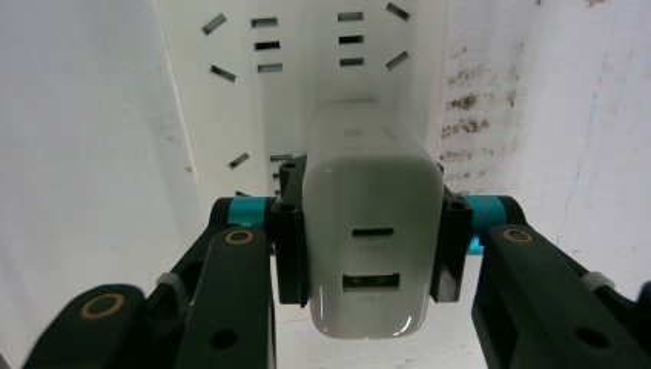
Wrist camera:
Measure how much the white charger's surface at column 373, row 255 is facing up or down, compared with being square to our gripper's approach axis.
Down by 5 degrees
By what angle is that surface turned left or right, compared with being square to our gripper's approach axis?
Right by 1 degree
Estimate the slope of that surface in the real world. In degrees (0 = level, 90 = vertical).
4 degrees
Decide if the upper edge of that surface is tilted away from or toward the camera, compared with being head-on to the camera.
Toward
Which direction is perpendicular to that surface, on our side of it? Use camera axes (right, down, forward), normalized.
[0.02, 0.39, -0.92]
